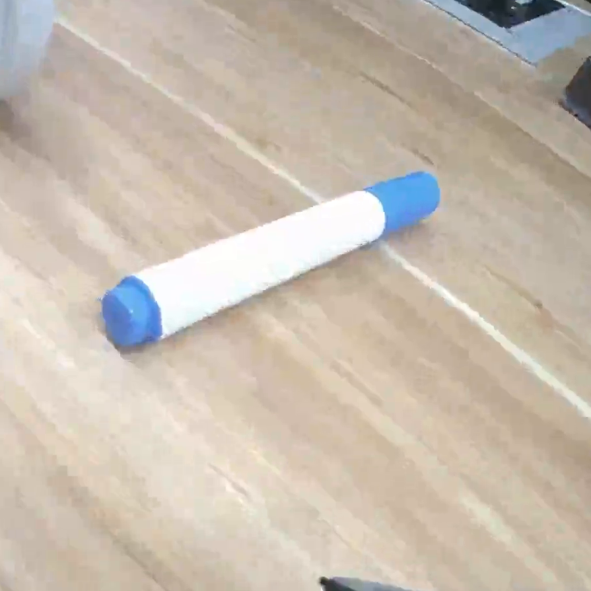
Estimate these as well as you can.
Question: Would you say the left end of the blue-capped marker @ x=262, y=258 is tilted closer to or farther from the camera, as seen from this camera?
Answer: Closer

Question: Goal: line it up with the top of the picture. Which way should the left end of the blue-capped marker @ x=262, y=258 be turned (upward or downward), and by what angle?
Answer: Turn it 23 deg up

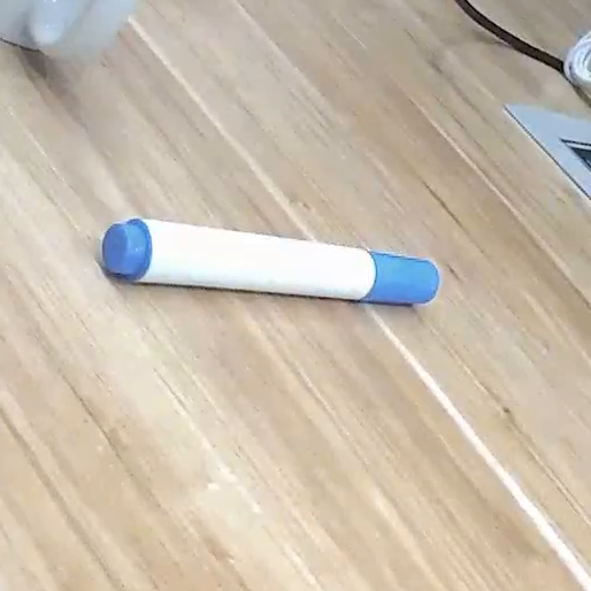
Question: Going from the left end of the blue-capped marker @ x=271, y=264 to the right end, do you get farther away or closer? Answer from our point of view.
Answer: Farther away

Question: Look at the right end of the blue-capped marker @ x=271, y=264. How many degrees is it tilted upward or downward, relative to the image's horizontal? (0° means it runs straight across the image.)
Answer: 6 deg down

